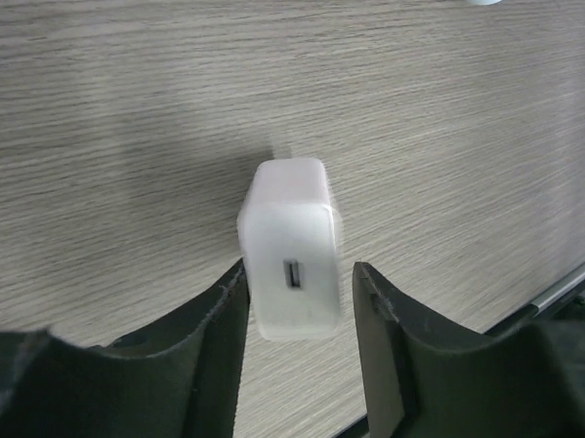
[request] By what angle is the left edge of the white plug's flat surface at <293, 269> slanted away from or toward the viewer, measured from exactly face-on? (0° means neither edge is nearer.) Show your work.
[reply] Normal (right, down, forward): x=-0.03, y=0.36, z=-0.93
Result: Away by 2°.
